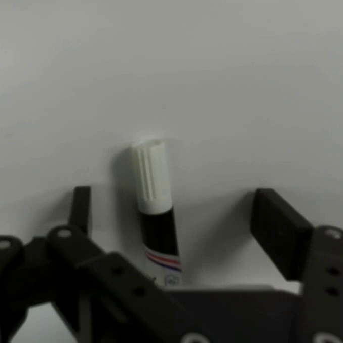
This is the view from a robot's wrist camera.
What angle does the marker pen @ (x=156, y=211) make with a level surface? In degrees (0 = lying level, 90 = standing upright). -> 5°
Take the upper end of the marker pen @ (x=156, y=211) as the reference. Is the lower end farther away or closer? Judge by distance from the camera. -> farther away
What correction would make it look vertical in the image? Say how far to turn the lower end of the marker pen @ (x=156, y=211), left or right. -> turn it 7° left
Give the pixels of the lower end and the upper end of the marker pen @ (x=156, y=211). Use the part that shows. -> (x=165, y=286) and (x=148, y=140)
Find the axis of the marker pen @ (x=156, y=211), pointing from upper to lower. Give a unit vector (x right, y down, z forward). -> (0.10, 0.96, 0.26)
